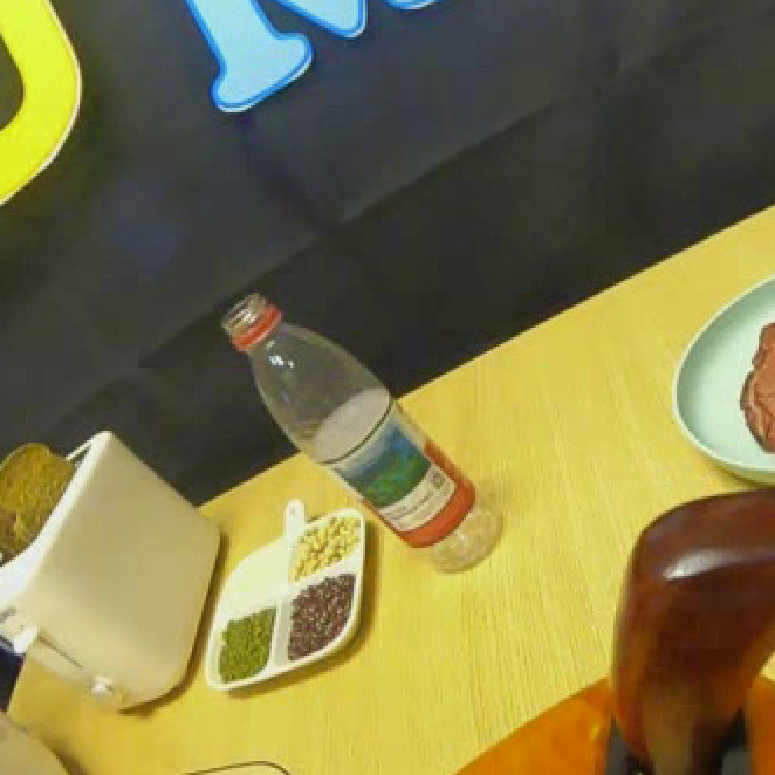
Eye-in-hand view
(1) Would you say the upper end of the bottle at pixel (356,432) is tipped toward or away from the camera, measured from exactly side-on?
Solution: toward the camera
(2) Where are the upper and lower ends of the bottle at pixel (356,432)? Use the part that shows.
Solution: (237,302) and (485,554)
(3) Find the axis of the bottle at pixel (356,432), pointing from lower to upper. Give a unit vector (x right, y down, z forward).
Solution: [-0.63, -0.75, -0.21]
